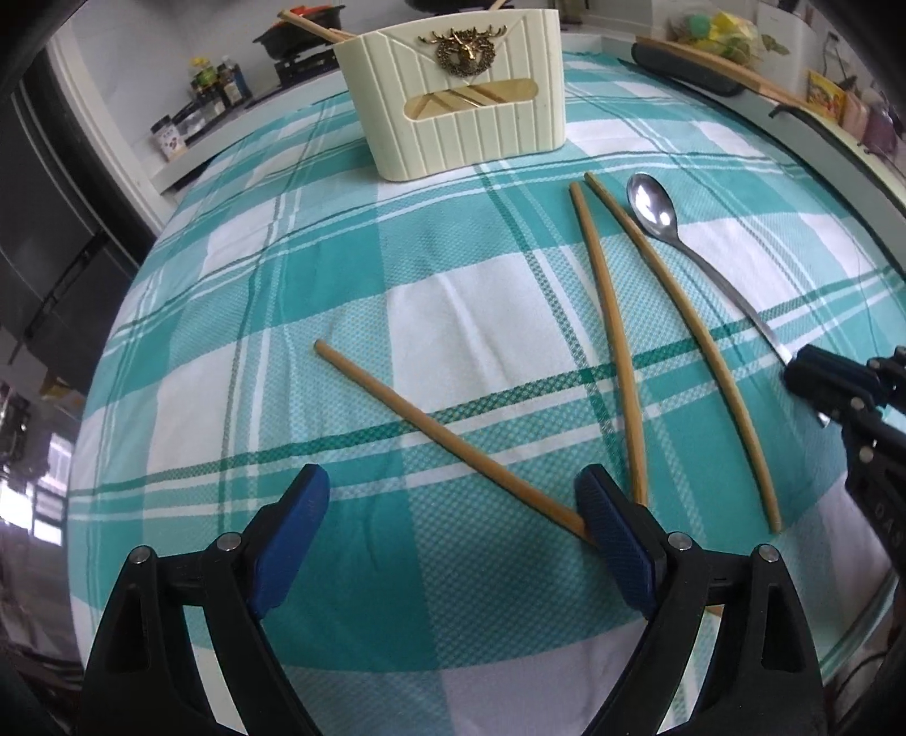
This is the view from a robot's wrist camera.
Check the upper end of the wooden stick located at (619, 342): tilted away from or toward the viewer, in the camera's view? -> Away from the viewer.
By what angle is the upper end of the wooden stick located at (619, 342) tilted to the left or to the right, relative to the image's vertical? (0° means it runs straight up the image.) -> 12 degrees to the left.
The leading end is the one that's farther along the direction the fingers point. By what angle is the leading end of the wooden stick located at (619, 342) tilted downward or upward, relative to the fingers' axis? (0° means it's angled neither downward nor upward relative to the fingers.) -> 45 degrees upward.
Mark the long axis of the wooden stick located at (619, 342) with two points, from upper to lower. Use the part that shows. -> (572, 182) and (640, 507)
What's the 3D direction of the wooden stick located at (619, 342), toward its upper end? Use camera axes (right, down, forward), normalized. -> x=0.08, y=-0.86, z=0.51
